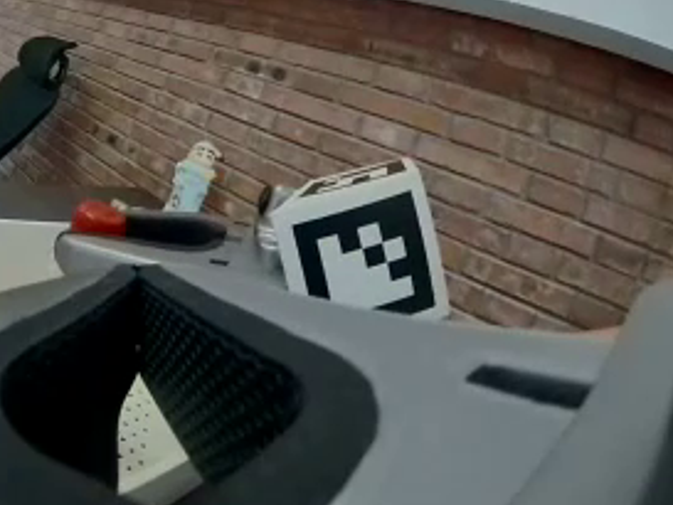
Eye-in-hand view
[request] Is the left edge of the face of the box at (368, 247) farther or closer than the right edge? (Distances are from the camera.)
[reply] closer
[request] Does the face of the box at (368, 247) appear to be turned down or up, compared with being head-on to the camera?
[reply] down
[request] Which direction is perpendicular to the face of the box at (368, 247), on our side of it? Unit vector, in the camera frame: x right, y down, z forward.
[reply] x=0.17, y=0.25, z=-0.95
